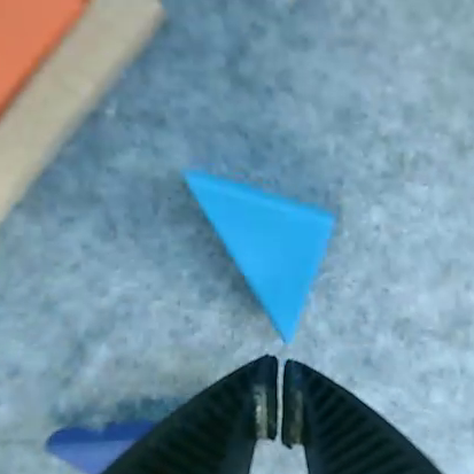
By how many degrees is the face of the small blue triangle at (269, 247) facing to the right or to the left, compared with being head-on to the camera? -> 0°
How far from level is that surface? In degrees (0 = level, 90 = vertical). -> 2°
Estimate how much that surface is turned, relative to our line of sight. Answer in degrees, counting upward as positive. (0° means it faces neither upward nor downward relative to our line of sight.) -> -16
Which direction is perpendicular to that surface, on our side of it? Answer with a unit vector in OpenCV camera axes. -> [-0.06, 0.26, -0.96]
